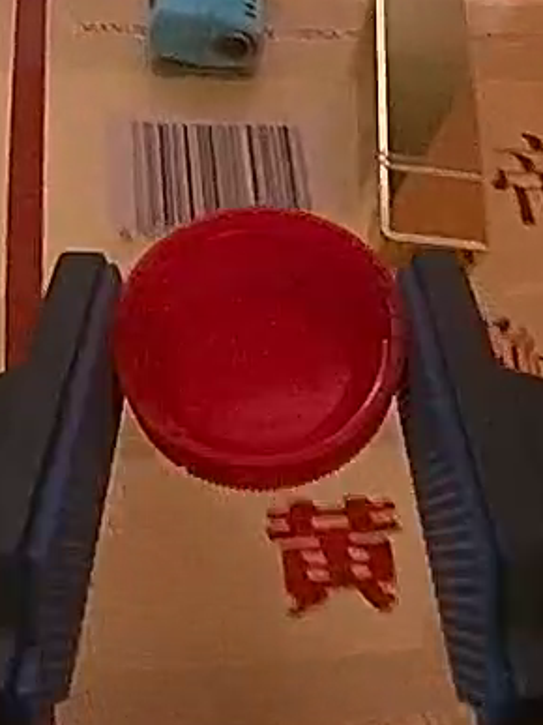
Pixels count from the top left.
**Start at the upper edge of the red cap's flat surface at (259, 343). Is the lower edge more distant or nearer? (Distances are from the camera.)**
nearer

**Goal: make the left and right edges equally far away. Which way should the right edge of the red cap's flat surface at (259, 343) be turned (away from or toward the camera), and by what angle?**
turn it away from the camera by 1 deg

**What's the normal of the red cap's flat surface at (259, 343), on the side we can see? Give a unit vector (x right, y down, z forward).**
[-0.01, -0.23, -0.97]

